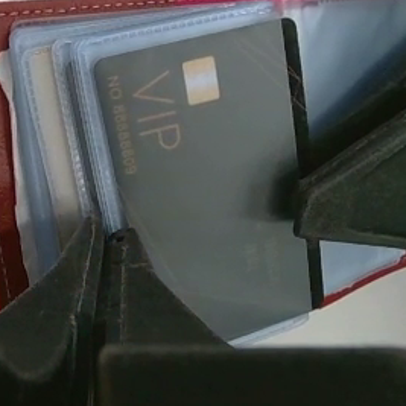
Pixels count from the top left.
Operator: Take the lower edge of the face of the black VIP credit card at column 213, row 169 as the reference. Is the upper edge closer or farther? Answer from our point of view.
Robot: Closer.
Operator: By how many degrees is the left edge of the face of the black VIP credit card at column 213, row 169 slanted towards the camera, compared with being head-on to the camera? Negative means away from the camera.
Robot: 32
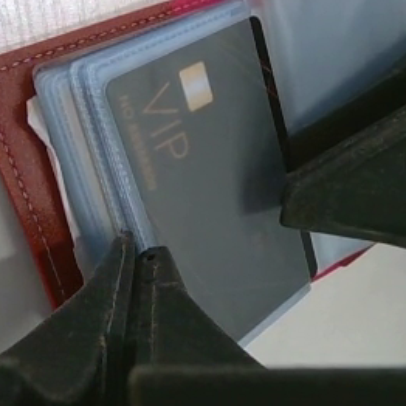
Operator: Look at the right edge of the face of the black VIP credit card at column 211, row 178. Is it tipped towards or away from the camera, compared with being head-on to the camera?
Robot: Away from the camera.
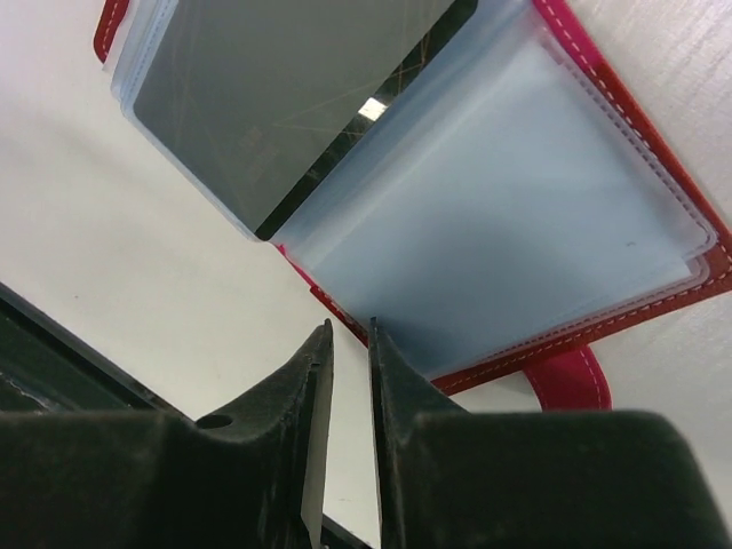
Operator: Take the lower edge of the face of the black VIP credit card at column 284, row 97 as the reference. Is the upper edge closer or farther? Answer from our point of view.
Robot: Closer.
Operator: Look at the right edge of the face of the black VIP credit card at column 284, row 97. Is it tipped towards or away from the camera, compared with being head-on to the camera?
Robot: Towards the camera.
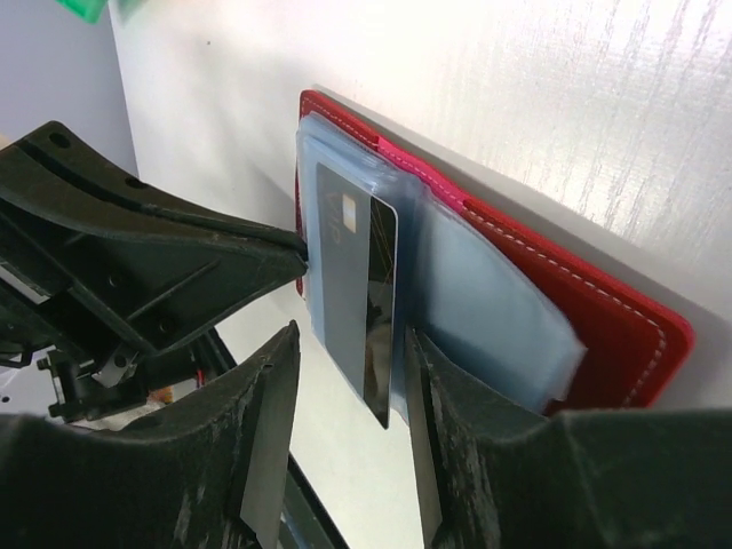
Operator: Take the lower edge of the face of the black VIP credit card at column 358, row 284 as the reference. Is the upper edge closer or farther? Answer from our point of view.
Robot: Closer.
